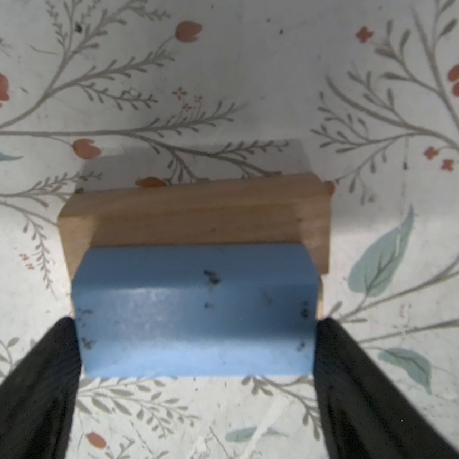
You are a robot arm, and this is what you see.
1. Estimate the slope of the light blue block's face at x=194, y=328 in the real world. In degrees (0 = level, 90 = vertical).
2 degrees
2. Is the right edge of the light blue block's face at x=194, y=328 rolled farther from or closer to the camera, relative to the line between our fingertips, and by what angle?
1 degree closer
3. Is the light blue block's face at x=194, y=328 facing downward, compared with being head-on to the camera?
yes
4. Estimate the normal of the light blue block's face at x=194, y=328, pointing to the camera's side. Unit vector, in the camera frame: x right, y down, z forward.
(0.06, 0.49, -0.87)
